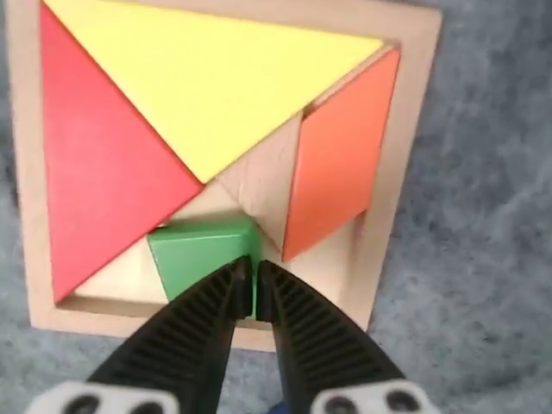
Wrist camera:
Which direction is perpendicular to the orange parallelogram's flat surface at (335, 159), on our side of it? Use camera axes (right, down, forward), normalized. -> [0.03, 0.32, -0.95]
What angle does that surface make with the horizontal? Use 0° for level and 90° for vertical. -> 1 deg
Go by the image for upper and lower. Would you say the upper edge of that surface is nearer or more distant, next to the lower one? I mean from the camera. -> Nearer
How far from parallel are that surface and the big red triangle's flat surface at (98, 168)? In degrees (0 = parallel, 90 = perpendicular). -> 3 deg
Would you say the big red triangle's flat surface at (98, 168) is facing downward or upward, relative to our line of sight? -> Downward
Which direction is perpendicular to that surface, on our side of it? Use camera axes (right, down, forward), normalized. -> [-0.01, 0.32, -0.95]
